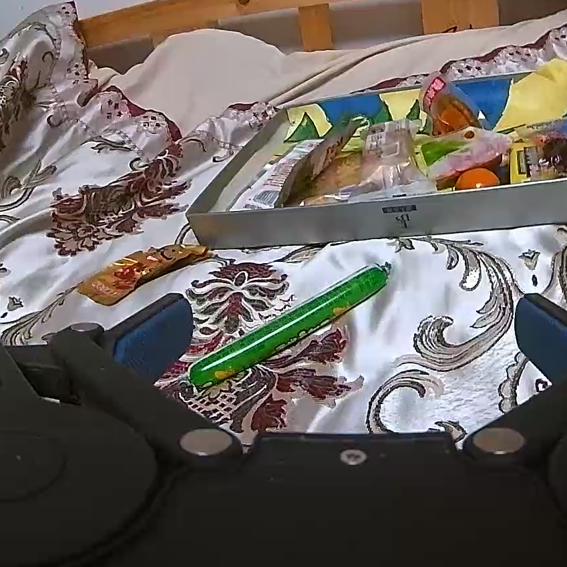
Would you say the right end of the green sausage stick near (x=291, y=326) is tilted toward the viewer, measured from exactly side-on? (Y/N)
N
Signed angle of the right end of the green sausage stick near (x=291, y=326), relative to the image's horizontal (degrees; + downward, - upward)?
-30
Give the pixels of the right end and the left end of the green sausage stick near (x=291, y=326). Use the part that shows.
(x=391, y=267) and (x=190, y=382)
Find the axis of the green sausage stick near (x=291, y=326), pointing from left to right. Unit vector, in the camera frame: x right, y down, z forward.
[0.86, -0.48, 0.17]
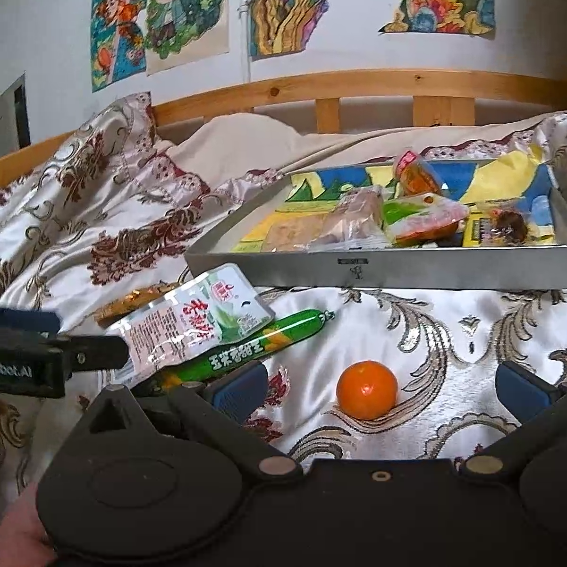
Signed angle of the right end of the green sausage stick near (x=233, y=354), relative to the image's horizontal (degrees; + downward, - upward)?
-22
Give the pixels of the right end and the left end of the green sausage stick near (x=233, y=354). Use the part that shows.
(x=334, y=313) and (x=134, y=393)
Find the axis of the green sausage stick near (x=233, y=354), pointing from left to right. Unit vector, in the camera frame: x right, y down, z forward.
[0.93, -0.36, 0.02]
